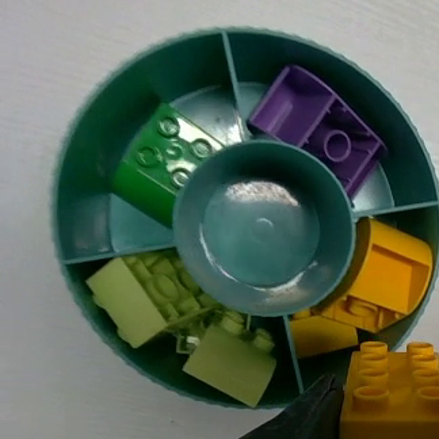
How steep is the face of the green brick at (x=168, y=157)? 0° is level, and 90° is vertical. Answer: 10°
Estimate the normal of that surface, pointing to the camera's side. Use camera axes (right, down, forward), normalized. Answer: (0.05, 0.13, -0.99)
